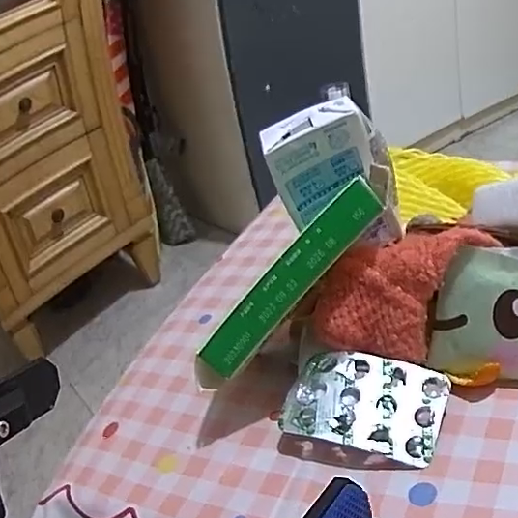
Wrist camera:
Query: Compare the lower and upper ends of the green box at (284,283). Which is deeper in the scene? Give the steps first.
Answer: Ends: lower (202,381); upper (373,189)
Axis, upper to lower (right, down, forward): [-0.67, 0.71, 0.20]
Result: The lower end
